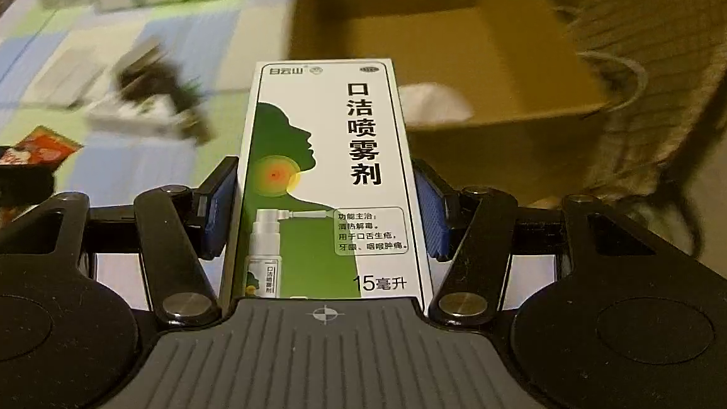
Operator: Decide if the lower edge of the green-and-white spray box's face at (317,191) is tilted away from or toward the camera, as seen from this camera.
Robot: Toward.
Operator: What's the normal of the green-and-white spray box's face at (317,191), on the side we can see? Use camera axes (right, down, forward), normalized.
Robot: x=0.03, y=-0.56, z=-0.83
